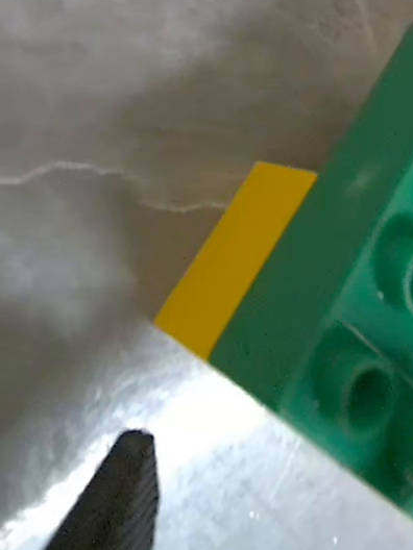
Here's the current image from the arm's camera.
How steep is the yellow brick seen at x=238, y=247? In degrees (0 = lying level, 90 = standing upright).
1 degree
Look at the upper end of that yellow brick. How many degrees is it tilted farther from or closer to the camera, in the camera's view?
farther by 6 degrees
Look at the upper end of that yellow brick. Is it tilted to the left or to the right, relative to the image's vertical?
right
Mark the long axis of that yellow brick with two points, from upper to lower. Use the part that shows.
x=293, y=157 and x=179, y=344
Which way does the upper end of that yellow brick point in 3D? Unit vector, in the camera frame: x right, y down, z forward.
[0.55, -0.83, 0.05]
